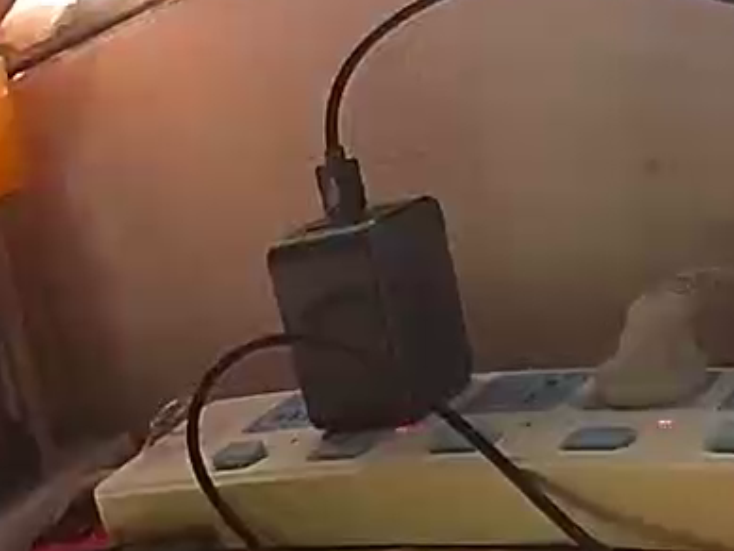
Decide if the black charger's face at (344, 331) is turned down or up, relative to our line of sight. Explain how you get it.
Normal (right, down, forward): [-0.38, 0.29, -0.88]
Result: Down

